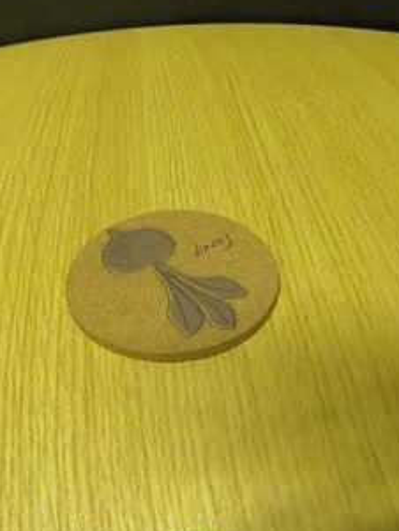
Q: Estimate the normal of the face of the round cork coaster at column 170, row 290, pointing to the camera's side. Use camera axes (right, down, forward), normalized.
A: x=-0.02, y=-0.72, z=-0.69
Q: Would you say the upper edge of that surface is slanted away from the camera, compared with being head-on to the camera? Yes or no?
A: yes
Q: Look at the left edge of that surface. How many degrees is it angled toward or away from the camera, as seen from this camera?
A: away by 5°
